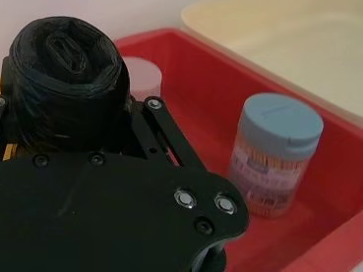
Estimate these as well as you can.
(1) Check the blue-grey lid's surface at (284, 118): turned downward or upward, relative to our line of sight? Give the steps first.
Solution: Normal (right, down, forward): [0.11, -0.74, -0.67]
Result: up
